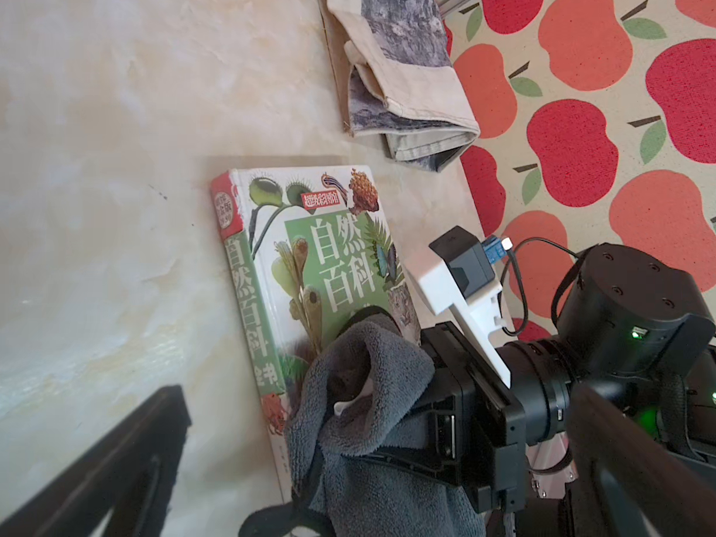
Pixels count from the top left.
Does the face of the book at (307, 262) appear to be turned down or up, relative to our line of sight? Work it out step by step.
Normal (right, down, forward): x=0.76, y=-0.22, z=-0.61
Result: Up
